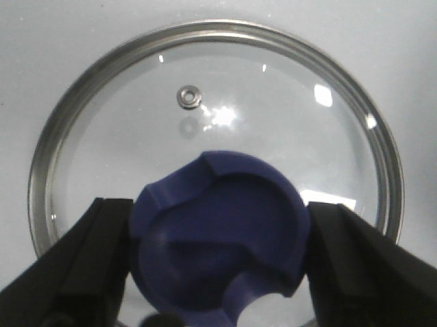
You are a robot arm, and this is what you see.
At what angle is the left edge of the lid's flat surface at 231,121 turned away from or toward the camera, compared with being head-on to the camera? Toward by 3°
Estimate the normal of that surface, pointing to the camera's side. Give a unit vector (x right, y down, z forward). x=0.02, y=0.20, z=-0.98
